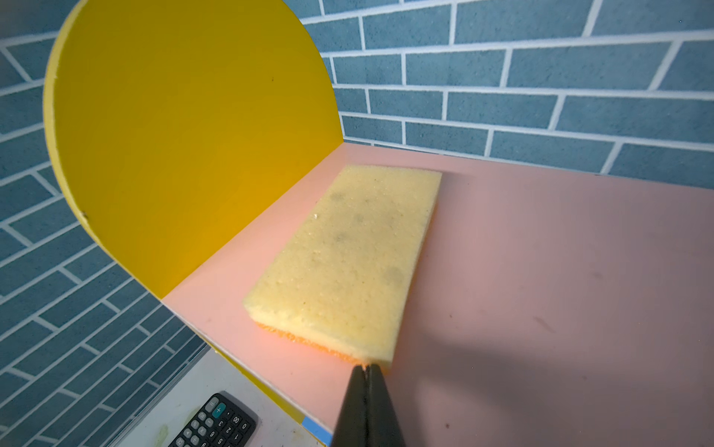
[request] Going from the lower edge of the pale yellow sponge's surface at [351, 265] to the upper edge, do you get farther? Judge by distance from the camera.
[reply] yep
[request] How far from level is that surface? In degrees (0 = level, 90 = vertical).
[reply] 2 degrees
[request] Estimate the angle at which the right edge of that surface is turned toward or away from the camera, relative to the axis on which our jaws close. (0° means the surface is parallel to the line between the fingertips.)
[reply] 6 degrees toward the camera
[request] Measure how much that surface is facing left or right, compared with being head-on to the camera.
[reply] 9 degrees left
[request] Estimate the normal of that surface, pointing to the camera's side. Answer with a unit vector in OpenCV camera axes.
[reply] x=-0.11, y=-0.74, z=-0.66
